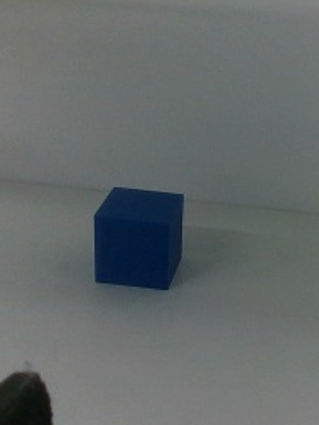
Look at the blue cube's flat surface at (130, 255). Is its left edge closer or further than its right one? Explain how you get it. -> Normal (right, down, forward): x=-0.16, y=0.44, z=-0.88
Result: Further
